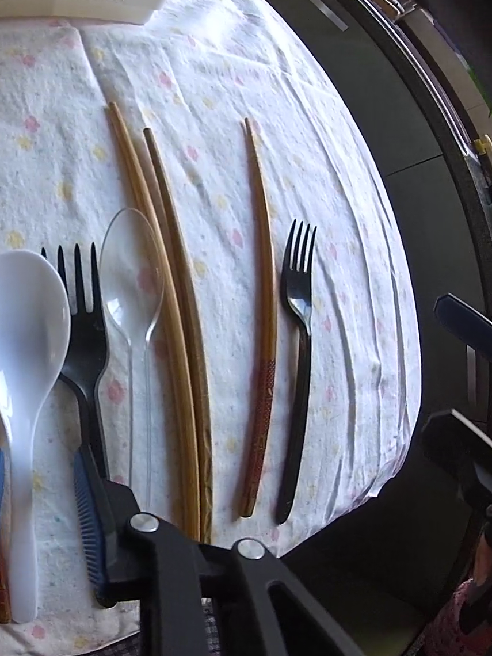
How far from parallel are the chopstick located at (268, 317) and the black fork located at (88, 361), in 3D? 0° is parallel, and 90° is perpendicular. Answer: 7 degrees.
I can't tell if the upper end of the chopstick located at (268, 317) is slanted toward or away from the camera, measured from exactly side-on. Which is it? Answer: Away.
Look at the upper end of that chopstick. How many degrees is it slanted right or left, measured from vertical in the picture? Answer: 0 degrees.
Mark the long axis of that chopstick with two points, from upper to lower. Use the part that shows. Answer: (244, 118) and (243, 516)
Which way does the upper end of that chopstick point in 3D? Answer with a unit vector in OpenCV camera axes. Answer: [0.04, -0.99, 0.14]
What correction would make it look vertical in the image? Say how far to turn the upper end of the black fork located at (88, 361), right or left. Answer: Turn it right by 2 degrees.
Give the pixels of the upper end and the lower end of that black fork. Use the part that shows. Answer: (81, 244) and (91, 479)
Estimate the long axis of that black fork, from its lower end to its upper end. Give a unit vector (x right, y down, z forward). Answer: [-0.06, -1.00, 0.08]
